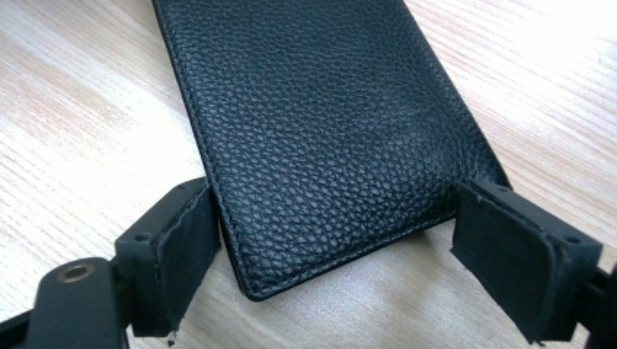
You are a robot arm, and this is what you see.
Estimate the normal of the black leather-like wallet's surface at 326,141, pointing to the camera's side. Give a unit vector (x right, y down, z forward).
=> (0.10, -0.36, -0.93)
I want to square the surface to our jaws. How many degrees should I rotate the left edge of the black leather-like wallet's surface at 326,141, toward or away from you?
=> turn it 5 degrees away from me
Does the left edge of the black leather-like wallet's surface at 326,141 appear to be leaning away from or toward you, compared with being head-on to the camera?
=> toward
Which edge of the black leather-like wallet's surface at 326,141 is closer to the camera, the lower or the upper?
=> lower
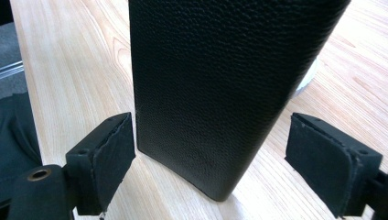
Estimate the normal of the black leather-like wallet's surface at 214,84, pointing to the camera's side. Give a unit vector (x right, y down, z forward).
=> (-0.51, 0.50, -0.70)
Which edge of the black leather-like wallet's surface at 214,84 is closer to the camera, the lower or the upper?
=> upper
